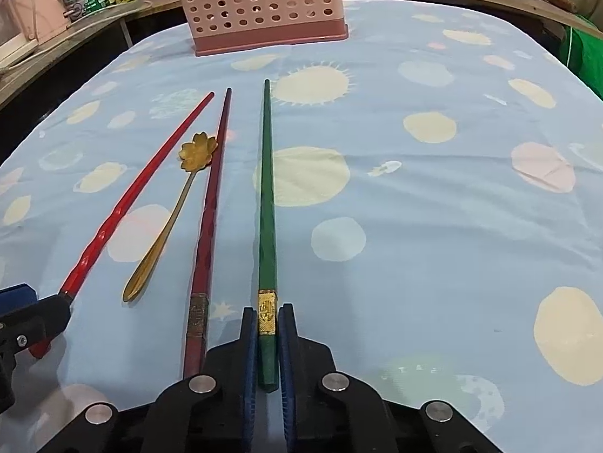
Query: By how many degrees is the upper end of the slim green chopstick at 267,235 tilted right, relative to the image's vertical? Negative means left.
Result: 0
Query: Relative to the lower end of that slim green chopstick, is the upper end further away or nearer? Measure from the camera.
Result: Further away
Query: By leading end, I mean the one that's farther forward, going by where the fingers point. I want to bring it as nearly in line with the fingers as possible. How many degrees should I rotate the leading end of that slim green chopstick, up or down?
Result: Turn it 34 deg down
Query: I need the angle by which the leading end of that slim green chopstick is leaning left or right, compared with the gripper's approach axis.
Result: 1 deg left
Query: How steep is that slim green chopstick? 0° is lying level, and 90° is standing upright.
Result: 1 deg
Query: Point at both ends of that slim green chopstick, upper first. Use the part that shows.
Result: 266,79 and 267,392
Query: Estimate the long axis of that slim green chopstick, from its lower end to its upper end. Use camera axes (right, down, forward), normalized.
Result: x=-0.07, y=-0.74, z=0.67
